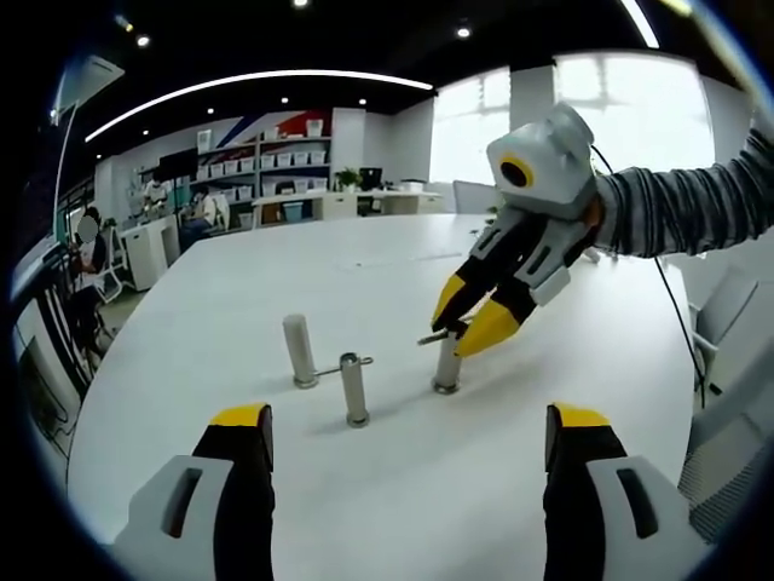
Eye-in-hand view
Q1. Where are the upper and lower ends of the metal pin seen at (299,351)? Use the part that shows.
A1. (292,314) and (308,388)

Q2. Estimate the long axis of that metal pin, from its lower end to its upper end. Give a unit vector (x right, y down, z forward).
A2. [0.02, -0.92, -0.38]

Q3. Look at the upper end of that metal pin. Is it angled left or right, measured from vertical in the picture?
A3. left

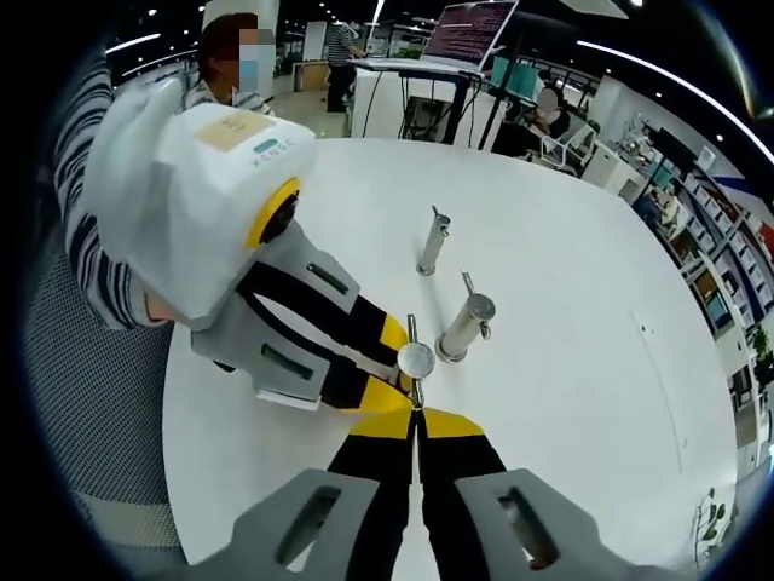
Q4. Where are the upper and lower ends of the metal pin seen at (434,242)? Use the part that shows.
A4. (446,210) and (423,275)

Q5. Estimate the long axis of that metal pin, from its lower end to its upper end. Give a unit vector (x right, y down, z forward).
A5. [0.13, -0.61, -0.78]

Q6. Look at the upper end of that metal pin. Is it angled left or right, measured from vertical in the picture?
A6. right

